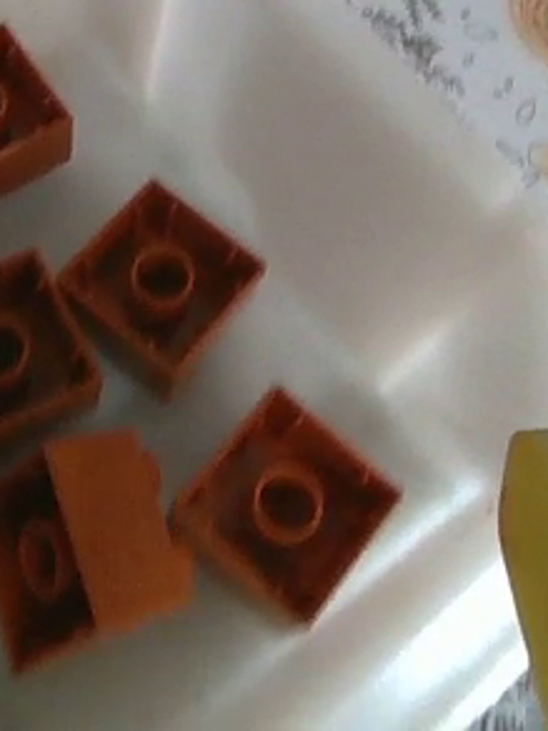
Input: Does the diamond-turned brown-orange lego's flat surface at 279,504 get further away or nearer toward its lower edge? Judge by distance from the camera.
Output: nearer
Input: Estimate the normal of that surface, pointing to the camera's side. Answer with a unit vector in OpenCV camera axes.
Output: (0.14, -0.33, -0.93)
